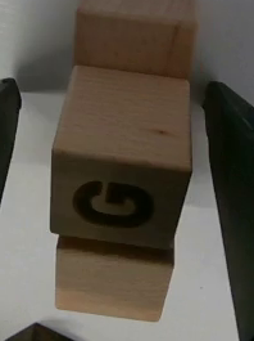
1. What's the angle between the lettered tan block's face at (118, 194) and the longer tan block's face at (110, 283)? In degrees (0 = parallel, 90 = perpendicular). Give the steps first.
Normal (right, down, forward): x=-0.08, y=0.72, z=-0.69
Other normal: x=-0.04, y=0.68, z=-0.73
Result: 4°.
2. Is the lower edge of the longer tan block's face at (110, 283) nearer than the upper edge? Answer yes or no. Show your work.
Normal (right, down, forward): x=-0.04, y=0.68, z=-0.73
Result: No.
